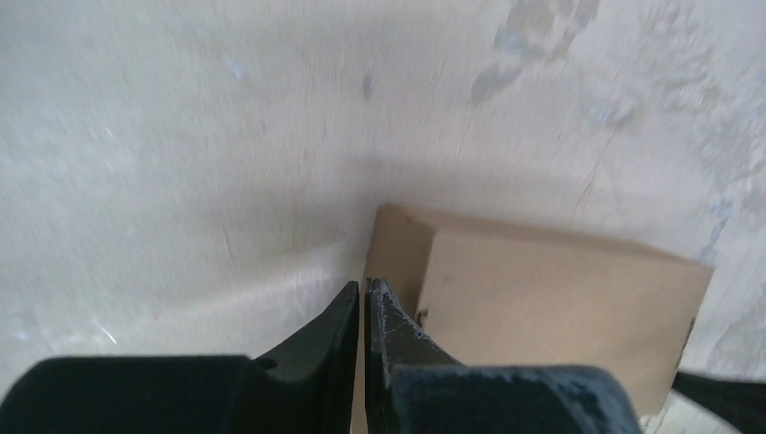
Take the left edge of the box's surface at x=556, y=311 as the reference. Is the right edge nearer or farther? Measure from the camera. farther
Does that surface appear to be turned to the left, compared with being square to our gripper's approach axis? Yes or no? no
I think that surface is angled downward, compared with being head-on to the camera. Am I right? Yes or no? yes
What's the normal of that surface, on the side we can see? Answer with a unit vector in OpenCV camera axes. x=0.38, y=0.21, z=-0.90
